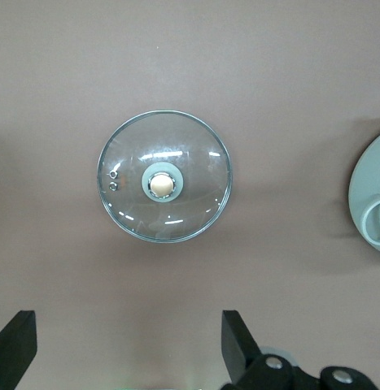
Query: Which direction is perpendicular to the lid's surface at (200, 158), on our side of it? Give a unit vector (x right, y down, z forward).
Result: x=0.08, y=0.22, z=-0.97
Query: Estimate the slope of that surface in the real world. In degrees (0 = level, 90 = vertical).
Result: 1 deg.
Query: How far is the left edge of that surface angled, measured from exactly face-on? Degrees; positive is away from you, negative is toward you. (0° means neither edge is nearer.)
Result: -6
